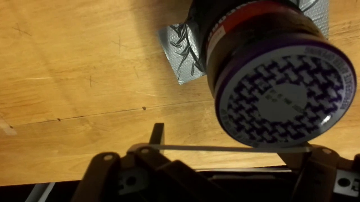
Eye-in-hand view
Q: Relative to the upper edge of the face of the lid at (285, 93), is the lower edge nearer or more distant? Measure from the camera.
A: More distant.
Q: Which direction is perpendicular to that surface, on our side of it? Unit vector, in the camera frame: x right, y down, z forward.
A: (-0.08, 0.58, -0.81)
